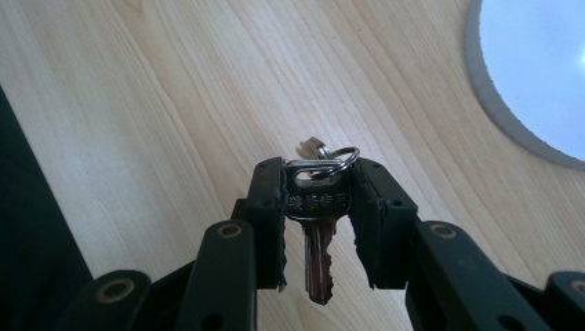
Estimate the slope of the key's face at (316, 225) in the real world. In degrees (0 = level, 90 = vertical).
7°
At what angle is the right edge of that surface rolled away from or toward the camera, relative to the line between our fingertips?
1° away from the camera
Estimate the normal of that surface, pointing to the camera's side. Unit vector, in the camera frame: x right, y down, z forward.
(0.02, 0.00, -1.00)
